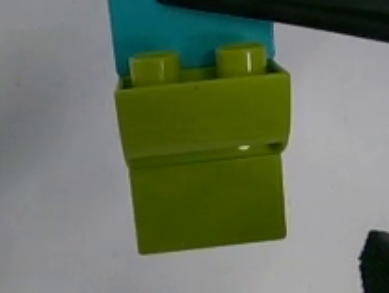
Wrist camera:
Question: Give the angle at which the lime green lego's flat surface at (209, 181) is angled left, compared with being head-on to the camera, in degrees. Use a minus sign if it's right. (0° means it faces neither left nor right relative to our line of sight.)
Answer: -2

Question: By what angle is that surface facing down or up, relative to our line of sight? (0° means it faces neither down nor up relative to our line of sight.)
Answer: 24 deg down.

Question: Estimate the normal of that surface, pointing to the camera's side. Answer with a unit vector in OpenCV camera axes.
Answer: [0.01, 0.36, -0.93]

